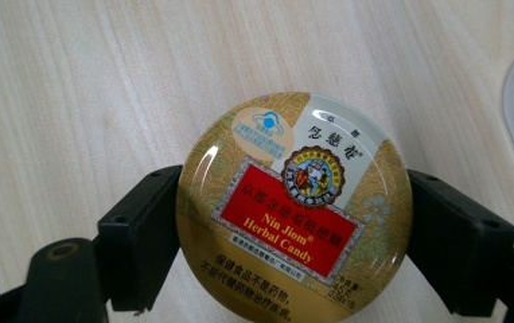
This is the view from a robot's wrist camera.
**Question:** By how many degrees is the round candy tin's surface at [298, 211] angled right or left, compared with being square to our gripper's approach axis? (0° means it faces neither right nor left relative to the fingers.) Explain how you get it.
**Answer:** Normal (right, down, forward): x=-0.03, y=0.00, z=-1.00
Fingers: x=0.00, y=-0.31, z=0.95
Result: 2 degrees left

